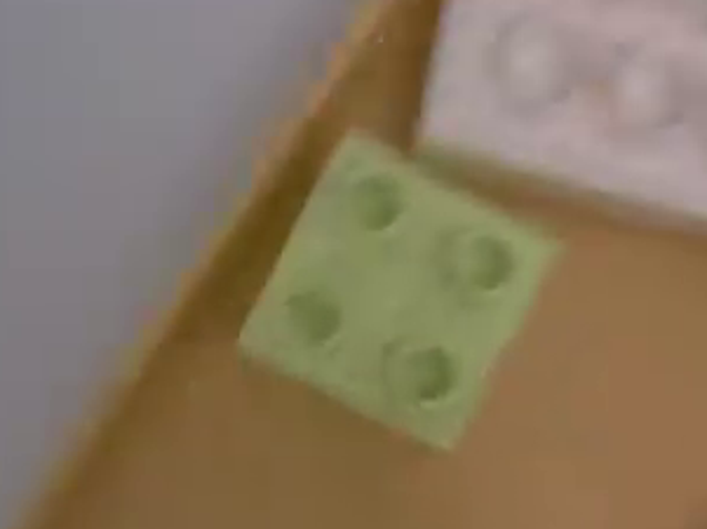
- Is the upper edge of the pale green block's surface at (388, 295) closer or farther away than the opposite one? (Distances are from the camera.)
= farther away
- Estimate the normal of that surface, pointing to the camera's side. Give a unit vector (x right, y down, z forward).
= [-0.02, -0.26, -0.97]
